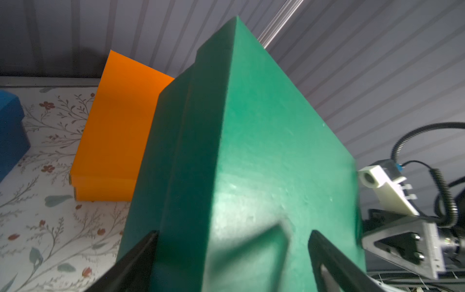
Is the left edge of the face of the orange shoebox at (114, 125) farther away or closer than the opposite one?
closer
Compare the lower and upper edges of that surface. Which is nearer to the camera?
lower
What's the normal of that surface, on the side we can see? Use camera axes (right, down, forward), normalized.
[0.59, -0.47, -0.65]
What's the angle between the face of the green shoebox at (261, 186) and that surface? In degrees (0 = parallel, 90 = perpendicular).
21 deg
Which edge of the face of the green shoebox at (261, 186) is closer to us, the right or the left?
left
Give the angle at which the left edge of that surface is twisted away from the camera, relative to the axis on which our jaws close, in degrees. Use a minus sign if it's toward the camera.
-44
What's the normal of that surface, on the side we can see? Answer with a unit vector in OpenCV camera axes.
[0.69, -0.12, -0.71]
